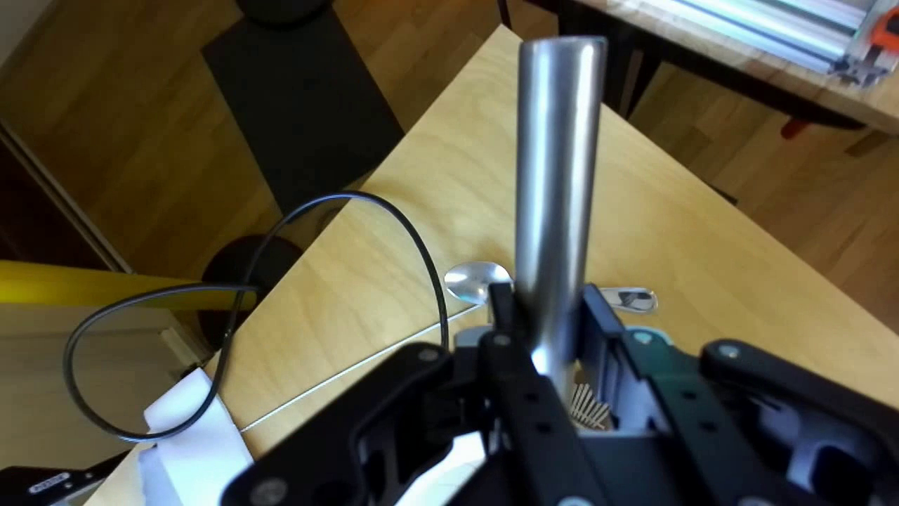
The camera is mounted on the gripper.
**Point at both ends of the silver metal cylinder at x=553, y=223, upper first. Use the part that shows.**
x=561, y=37 and x=546, y=400

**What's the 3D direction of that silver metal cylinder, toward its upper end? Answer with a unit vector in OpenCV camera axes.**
(-0.04, -0.92, -0.38)

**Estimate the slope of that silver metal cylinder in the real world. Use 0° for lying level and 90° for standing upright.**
27 deg

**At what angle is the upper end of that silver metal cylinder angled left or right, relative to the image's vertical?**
right by 2 deg

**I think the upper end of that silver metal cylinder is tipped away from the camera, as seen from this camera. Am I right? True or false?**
false

